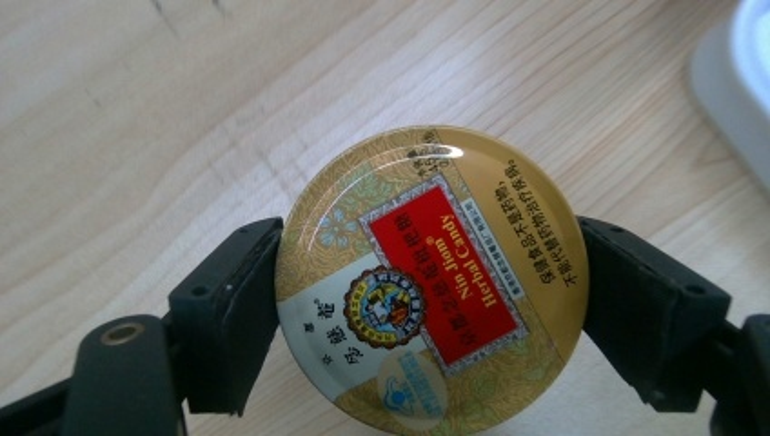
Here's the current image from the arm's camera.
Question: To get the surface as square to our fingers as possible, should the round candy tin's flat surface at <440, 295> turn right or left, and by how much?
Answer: turn it 2 deg right

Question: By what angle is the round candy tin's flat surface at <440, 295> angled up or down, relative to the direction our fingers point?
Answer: 16 deg up

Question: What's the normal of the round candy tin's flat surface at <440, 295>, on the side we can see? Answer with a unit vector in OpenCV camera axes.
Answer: (-0.03, 0.03, -1.00)

